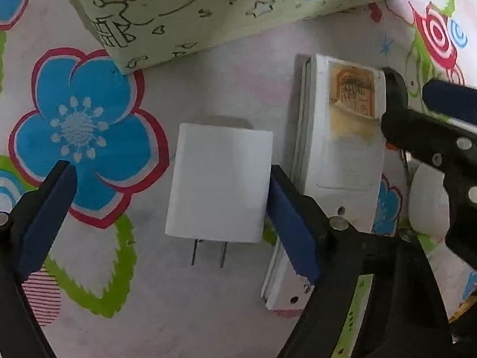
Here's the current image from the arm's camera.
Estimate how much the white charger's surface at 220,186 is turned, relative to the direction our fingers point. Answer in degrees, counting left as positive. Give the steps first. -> Normal (right, down, forward): x=0.18, y=0.05, z=-0.98
Fingers: x=-0.25, y=-0.55, z=0.79
Result: 7
